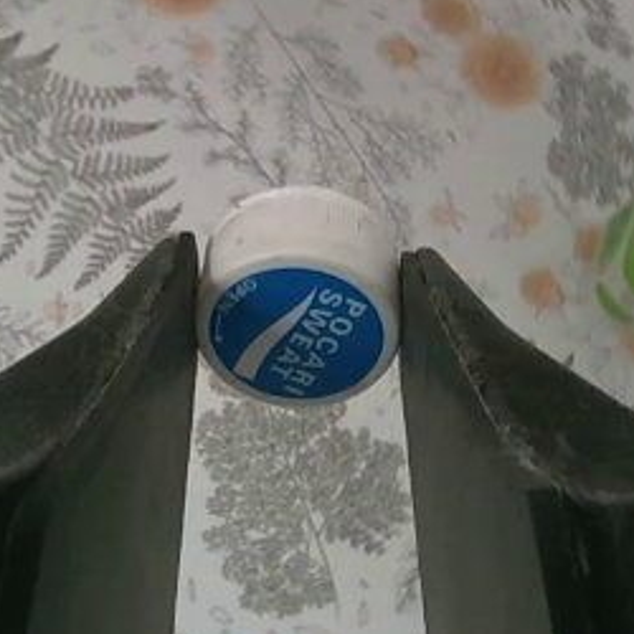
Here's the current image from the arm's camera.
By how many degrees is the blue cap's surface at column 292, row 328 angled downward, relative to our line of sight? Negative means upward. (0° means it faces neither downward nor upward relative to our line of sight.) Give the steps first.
Normal (right, down, forward): x=-0.03, y=0.63, z=-0.78
Result: 40

